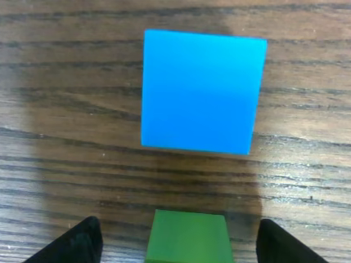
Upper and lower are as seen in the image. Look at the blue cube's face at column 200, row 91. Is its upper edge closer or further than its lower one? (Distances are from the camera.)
closer
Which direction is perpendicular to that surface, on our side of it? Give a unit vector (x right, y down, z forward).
(-0.03, 0.29, -0.96)
